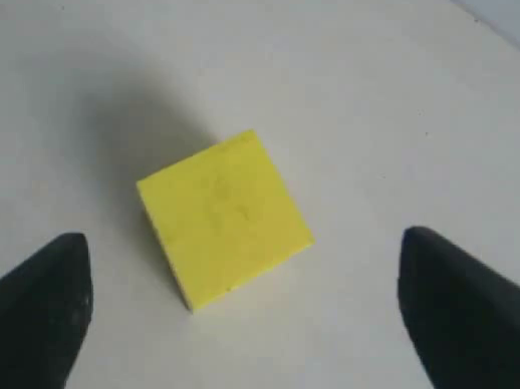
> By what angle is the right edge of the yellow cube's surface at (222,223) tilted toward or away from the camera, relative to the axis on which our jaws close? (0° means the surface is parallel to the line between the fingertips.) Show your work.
Normal (right, down, forward): [0.09, -0.15, -0.98]
Line between the fingertips: [1.00, 0.02, 0.06]
Result: 1° away from the camera
